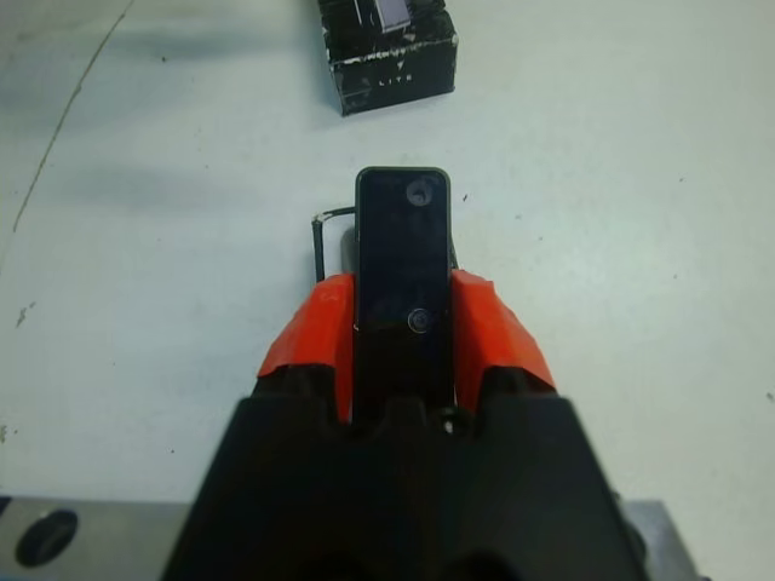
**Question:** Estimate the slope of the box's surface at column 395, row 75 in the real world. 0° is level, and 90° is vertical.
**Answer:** 86°

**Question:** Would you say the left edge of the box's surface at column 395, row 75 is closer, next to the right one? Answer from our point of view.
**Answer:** Yes

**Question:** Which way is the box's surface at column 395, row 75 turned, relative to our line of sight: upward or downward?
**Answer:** Down

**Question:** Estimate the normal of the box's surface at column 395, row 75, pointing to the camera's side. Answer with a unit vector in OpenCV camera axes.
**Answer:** x=0.18, y=0.89, z=-0.42

